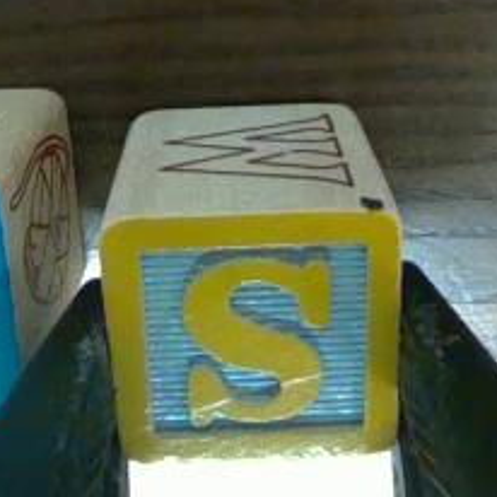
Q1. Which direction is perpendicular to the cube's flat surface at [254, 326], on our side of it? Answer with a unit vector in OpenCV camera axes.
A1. [-0.01, 0.42, -0.91]

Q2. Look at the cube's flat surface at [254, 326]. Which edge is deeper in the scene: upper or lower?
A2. The lower edge.

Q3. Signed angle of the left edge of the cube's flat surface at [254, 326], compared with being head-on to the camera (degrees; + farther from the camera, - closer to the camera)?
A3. 0

